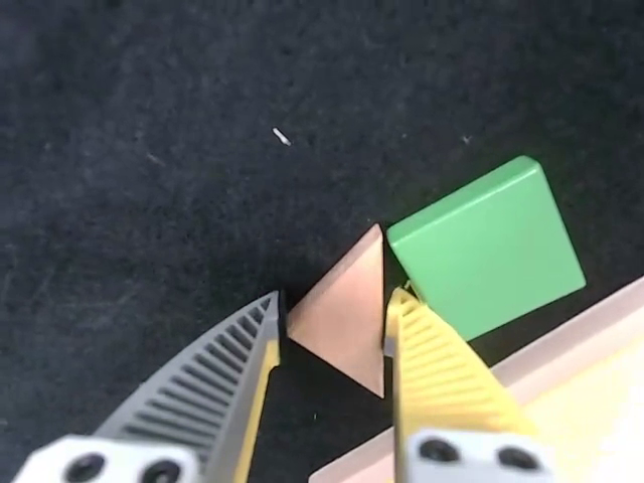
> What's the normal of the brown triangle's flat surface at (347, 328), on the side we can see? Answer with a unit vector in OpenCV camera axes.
[0.06, 0.43, -0.90]
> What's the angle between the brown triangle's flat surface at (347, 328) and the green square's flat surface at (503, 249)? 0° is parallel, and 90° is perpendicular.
3 deg
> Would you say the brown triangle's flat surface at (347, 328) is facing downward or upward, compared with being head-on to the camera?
down
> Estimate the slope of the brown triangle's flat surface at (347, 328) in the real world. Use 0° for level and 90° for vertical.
1 deg
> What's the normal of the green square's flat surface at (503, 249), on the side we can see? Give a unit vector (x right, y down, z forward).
[0.02, 0.41, -0.91]
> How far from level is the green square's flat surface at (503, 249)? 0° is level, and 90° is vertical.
2 deg
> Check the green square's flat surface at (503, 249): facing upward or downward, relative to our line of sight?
down
